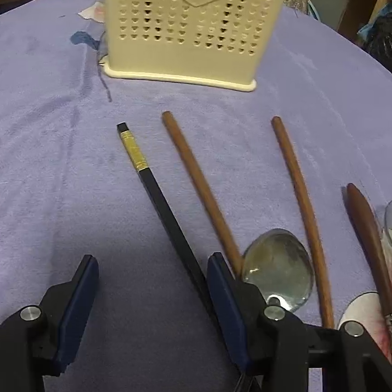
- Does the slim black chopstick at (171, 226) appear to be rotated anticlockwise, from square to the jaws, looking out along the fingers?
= Yep.
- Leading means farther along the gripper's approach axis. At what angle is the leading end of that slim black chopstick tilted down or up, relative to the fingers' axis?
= 42 deg up.
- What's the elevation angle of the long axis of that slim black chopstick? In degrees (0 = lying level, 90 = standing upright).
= 1 deg.
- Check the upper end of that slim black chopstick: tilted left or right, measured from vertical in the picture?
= Left.
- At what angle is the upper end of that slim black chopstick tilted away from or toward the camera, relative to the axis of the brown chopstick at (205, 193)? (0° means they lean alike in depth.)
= 2 deg toward.
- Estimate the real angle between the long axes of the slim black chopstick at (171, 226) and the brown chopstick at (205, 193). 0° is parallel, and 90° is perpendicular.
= 5 deg.
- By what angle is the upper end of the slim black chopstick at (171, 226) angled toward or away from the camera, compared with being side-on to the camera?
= 25 deg away.
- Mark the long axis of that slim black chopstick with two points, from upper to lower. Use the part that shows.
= (120, 123) and (221, 328)
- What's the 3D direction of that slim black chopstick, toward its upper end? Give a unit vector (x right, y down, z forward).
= [-0.45, -0.79, 0.41]
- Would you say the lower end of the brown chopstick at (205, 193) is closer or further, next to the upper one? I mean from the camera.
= Closer.
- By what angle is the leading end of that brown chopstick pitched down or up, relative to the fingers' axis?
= 41 deg up.
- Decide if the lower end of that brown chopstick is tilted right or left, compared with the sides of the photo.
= Right.
